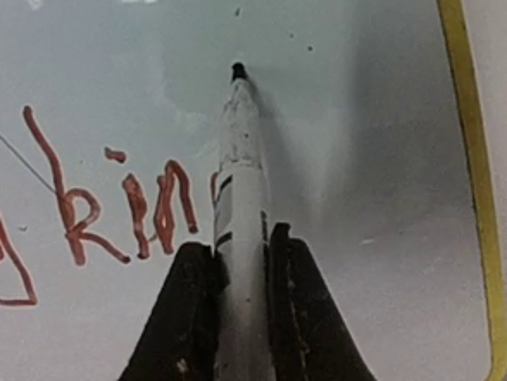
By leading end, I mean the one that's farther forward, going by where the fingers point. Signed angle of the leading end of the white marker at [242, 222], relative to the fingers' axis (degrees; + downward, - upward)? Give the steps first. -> Ends: upper [239, 64]; lower [244, 380]
Axis, lower to upper (right, down, forward): [-0.03, -0.60, 0.80]
Fingers: [-0.02, -0.74, 0.67]
Result: 11
